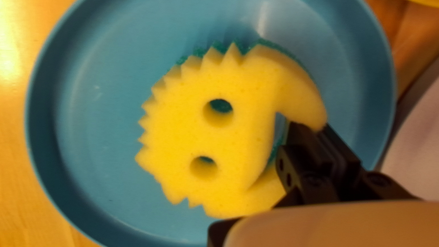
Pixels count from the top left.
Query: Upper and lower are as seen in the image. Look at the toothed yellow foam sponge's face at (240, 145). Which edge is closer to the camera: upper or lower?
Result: upper
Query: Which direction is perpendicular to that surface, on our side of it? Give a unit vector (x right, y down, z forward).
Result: x=-0.02, y=0.36, z=-0.93
